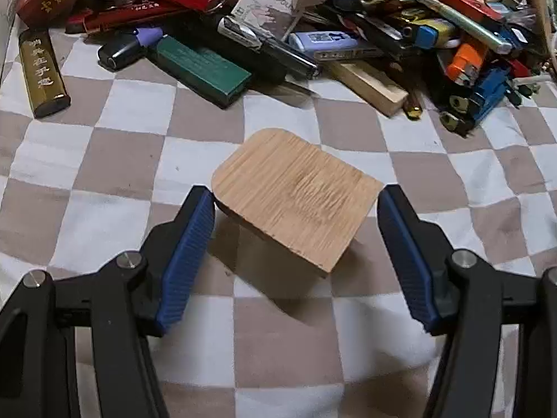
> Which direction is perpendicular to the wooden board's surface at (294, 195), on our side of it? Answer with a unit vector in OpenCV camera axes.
[-0.04, -0.37, -0.93]
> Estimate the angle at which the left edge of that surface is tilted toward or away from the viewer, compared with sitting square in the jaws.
1° away.
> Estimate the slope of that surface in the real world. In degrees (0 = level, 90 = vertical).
10°.
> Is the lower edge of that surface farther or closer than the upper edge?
Closer.
